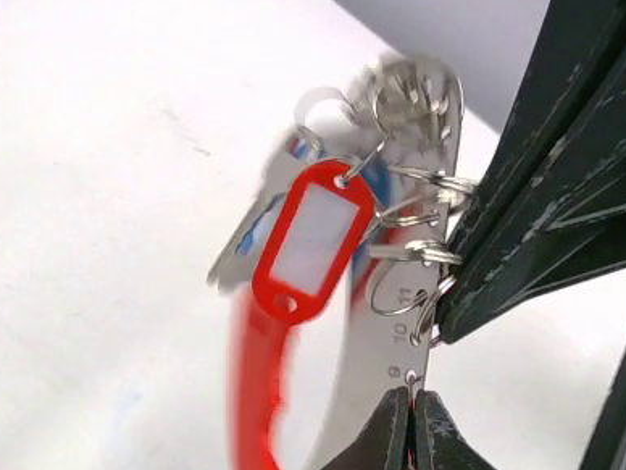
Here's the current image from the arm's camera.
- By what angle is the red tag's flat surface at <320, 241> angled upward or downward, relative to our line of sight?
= down by 1 degree
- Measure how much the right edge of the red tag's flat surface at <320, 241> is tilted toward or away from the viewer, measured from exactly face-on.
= toward by 3 degrees
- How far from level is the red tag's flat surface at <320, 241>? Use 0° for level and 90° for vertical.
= 43 degrees
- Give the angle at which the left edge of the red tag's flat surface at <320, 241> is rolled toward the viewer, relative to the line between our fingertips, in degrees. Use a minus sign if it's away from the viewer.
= 6
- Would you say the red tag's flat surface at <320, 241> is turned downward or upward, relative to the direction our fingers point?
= up
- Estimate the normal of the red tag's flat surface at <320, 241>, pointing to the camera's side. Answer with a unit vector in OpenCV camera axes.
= x=-0.06, y=0.01, z=-1.00
